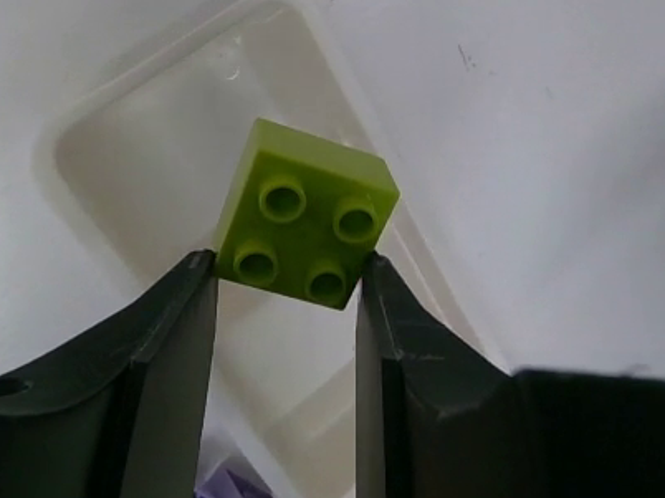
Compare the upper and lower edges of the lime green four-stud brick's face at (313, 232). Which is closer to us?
Upper.

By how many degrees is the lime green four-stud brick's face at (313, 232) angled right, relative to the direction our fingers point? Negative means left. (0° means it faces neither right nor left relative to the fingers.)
-1

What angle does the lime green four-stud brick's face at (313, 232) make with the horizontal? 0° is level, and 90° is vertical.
30°.

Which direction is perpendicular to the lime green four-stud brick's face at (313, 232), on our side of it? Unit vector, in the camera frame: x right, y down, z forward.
x=0.02, y=0.47, z=-0.88

